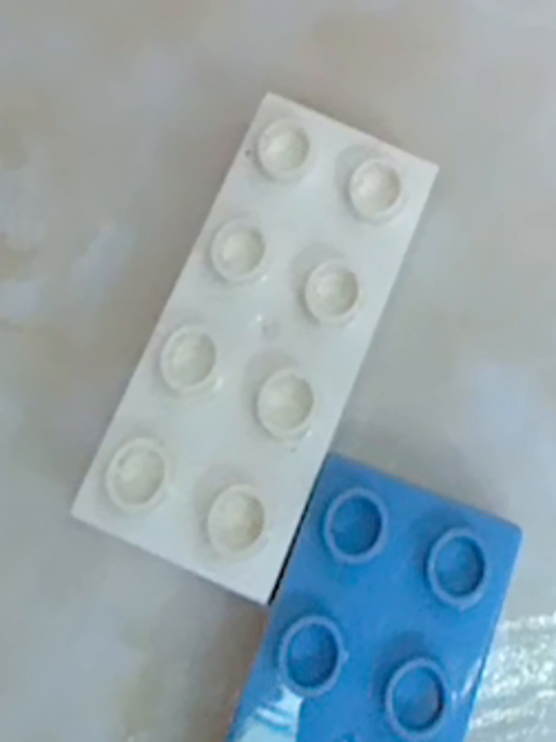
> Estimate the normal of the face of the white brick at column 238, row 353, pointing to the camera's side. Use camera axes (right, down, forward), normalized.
x=-0.11, y=-0.15, z=-0.98
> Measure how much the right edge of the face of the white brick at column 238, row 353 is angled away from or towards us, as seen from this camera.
8 deg towards
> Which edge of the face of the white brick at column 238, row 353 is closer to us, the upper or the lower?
Lower
